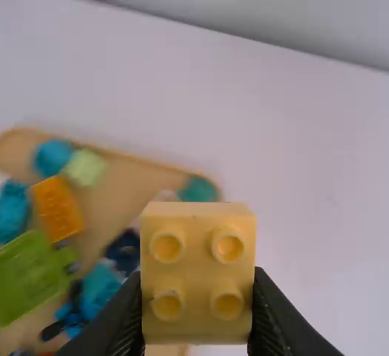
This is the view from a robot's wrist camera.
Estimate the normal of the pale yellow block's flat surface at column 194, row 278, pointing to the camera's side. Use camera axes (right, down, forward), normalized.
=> [-0.01, 0.04, -1.00]
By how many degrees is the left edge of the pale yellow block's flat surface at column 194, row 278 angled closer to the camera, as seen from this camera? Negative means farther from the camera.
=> -1
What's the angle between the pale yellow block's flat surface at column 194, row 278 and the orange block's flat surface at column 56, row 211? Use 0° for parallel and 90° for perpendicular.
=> 17 deg
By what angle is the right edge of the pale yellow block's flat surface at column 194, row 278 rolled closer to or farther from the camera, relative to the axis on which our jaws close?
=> 0 deg
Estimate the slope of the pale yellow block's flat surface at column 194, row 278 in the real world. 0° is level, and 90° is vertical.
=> 17 deg
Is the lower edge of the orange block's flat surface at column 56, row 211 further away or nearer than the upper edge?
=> nearer
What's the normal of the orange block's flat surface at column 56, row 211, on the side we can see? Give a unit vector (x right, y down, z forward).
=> [0.00, -0.25, -0.97]
